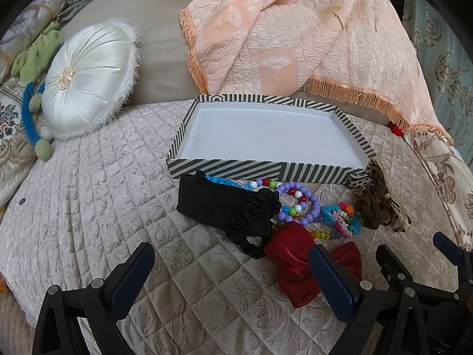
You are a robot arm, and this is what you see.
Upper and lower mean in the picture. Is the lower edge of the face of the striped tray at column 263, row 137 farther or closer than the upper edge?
closer
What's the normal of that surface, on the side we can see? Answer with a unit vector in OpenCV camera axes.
x=0.02, y=-0.68, z=-0.73
